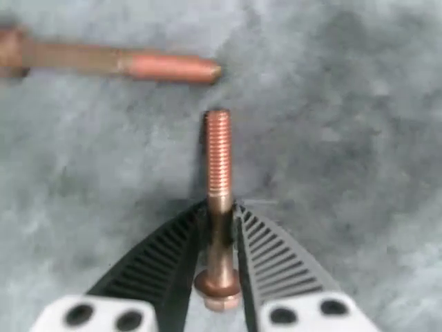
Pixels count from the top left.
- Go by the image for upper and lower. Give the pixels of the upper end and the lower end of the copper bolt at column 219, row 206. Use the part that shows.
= column 218, row 110 and column 221, row 310
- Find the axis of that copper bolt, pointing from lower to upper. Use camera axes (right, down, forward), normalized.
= (-0.02, -0.98, -0.18)
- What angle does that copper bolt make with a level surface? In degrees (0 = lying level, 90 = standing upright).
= 6 degrees.
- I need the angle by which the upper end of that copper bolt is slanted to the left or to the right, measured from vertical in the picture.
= Left by 1 degree.
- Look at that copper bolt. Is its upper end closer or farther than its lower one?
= Closer.
